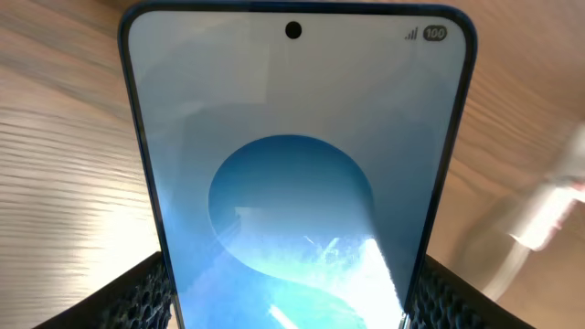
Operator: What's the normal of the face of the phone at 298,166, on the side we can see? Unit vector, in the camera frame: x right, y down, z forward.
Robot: [-0.05, 0.40, -0.92]
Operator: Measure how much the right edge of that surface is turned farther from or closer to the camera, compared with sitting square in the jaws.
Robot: 2 deg closer
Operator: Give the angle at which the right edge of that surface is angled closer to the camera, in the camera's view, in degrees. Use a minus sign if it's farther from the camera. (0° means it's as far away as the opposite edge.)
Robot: 2
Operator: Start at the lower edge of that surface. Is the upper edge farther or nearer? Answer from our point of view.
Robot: Nearer
